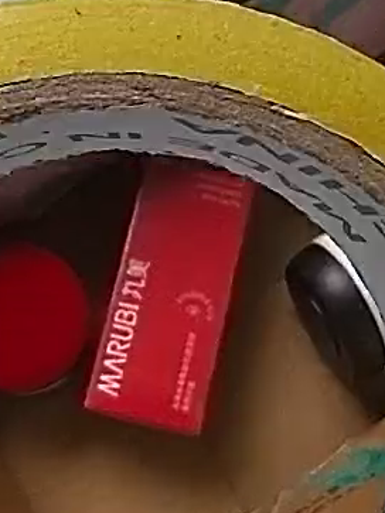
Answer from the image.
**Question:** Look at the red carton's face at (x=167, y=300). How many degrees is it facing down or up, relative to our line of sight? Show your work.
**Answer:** Normal (right, down, forward): x=0.07, y=-0.23, z=-0.97
Result: Up by 10°.

